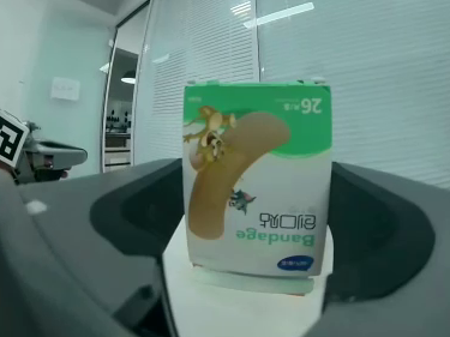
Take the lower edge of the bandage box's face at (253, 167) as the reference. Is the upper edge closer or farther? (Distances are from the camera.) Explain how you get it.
Normal (right, down, forward): [-0.25, 0.30, -0.92]
Result: Closer.

